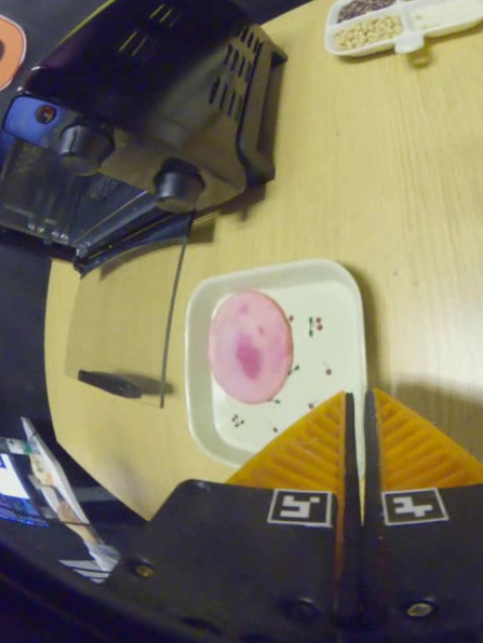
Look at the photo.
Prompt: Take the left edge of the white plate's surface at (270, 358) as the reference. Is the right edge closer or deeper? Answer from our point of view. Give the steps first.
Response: Normal (right, down, forward): (-0.69, -0.04, -0.72)
Result: Closer

